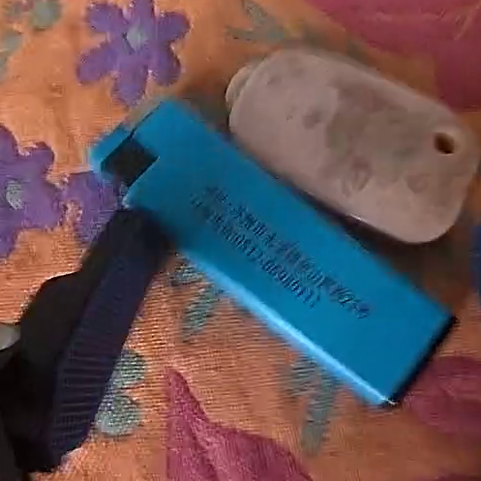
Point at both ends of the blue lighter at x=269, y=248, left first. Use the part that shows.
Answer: x=125, y=114 and x=420, y=372
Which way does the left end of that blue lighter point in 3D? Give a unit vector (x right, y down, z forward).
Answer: (-0.73, -0.66, 0.19)
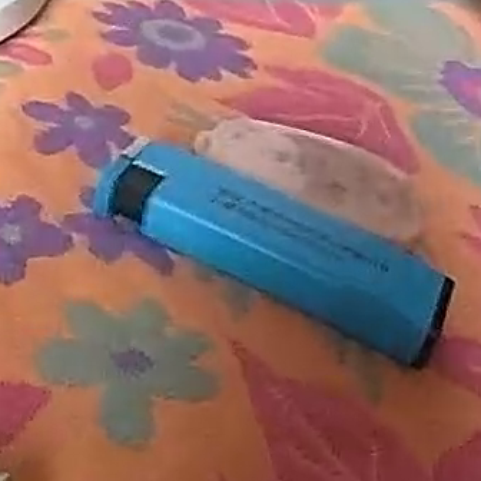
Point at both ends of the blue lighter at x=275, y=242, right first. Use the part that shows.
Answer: x=442, y=328 and x=103, y=164
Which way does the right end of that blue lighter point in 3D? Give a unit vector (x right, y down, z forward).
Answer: (0.90, 0.41, -0.15)
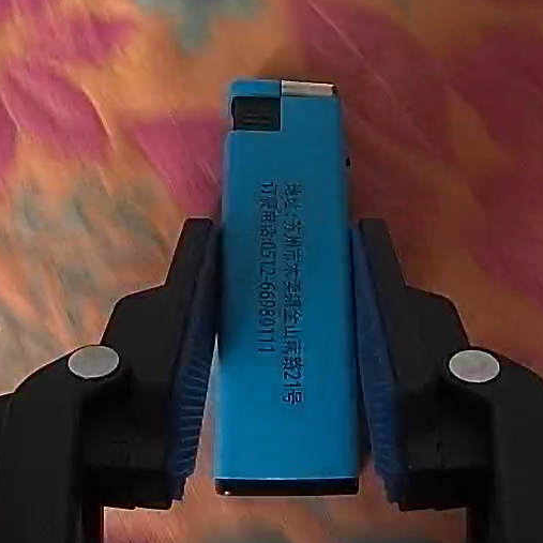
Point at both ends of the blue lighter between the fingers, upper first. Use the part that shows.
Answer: x=289, y=79 and x=286, y=496
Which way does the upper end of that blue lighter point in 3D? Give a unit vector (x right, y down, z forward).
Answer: (0.02, -0.93, 0.37)
